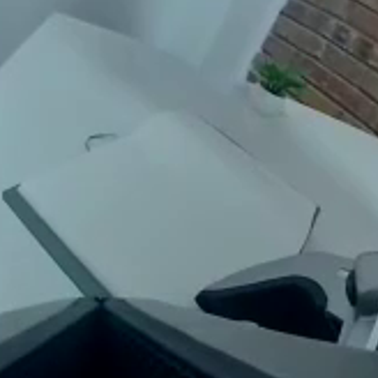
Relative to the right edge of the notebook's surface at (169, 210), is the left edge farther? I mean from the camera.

Nope

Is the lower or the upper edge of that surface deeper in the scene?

Upper

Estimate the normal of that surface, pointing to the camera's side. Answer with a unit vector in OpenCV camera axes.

(0.43, -0.69, -0.58)

